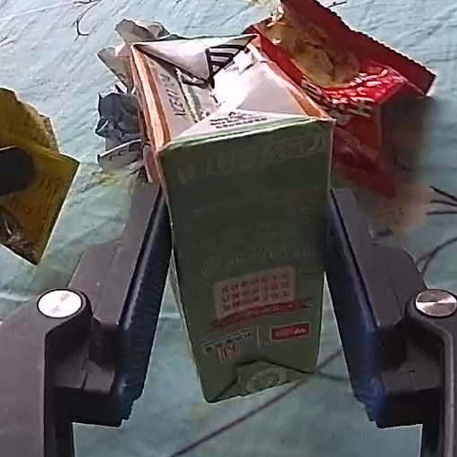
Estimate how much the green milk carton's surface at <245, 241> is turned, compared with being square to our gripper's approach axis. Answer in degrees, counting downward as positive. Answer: 3
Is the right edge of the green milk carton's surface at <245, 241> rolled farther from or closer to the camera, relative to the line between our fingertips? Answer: farther
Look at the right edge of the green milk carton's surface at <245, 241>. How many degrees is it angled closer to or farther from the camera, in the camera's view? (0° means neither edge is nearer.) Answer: 12° farther
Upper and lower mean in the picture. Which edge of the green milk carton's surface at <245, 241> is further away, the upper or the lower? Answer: lower
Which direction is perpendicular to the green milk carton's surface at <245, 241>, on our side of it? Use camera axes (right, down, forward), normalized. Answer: (0.15, 0.57, -0.81)
